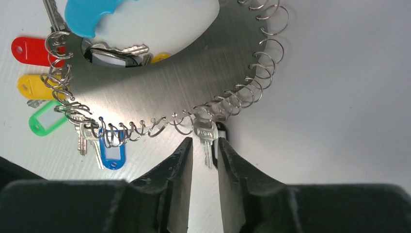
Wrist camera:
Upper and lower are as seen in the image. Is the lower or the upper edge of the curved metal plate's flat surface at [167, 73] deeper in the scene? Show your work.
Normal (right, down, forward): [-0.06, 0.34, -0.94]
Result: The lower edge.

